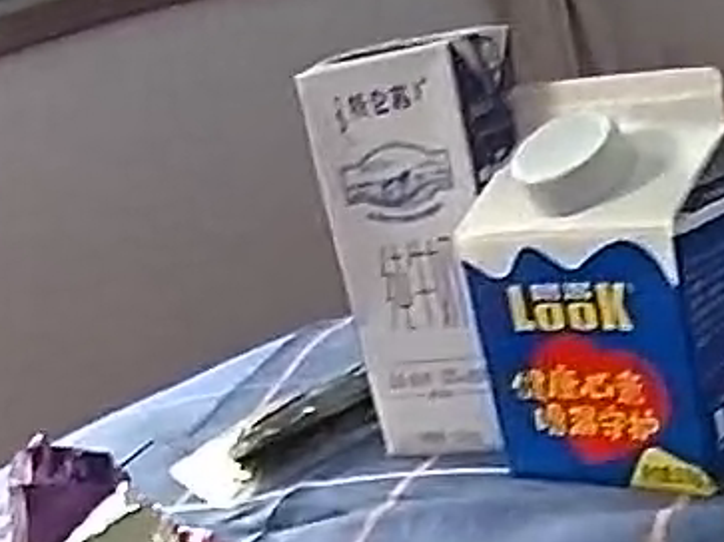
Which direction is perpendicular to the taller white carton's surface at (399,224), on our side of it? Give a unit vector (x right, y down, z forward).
(-0.55, 0.29, -0.78)
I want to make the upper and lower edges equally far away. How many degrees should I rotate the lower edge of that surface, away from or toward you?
turn it 17° toward me
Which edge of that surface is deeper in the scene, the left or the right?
the left edge
